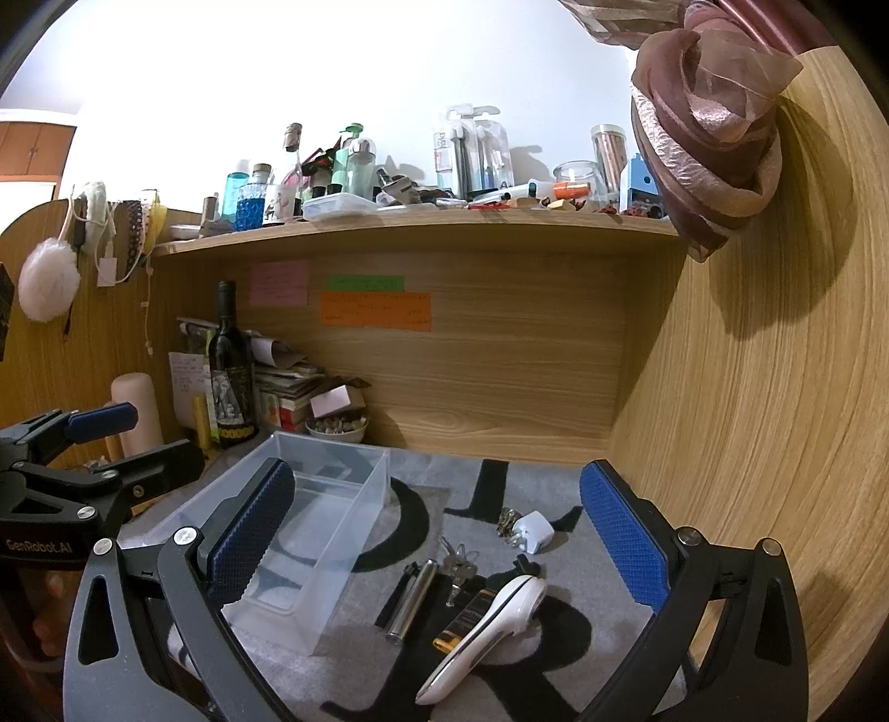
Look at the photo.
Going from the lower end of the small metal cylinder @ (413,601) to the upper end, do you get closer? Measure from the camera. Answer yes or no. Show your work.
Ends: upper (433,560); lower (391,641)
Axis, lower to upper (right, down, forward): x=0.27, y=-0.17, z=0.95
Result: no

